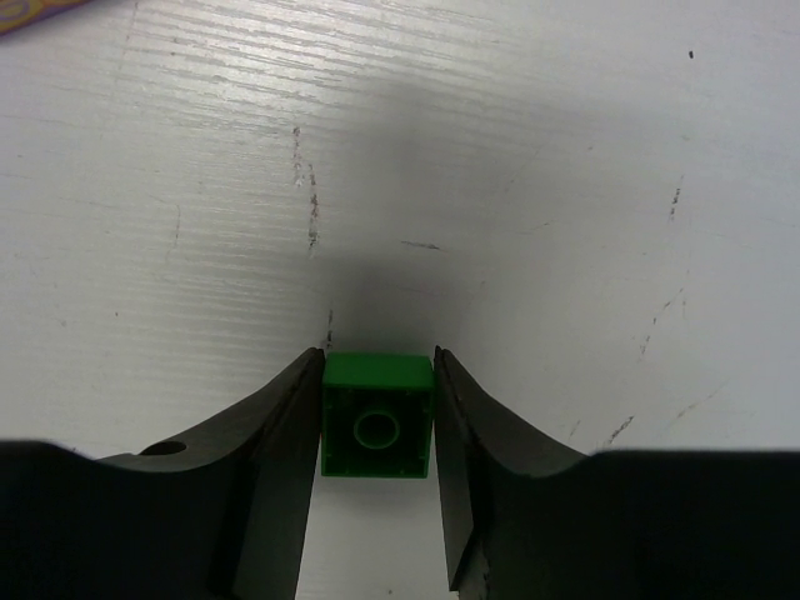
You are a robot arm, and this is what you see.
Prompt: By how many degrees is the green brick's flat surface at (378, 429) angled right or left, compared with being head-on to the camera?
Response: Right by 4°

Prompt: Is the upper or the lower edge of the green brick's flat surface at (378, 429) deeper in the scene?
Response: Lower

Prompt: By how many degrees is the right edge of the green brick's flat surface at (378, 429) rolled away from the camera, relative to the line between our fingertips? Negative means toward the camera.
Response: 6

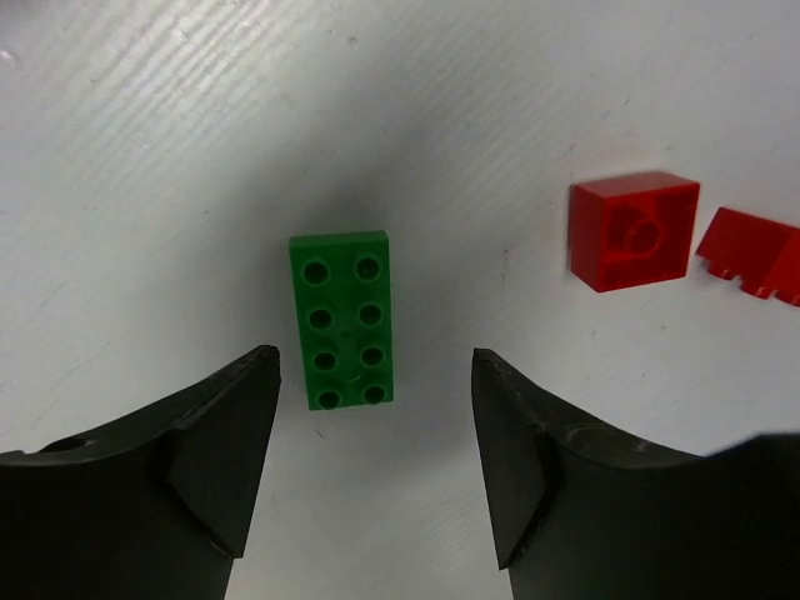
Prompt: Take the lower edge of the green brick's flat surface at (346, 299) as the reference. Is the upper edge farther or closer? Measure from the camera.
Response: Closer

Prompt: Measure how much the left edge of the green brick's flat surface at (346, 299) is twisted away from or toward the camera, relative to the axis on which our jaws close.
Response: Toward by 12°

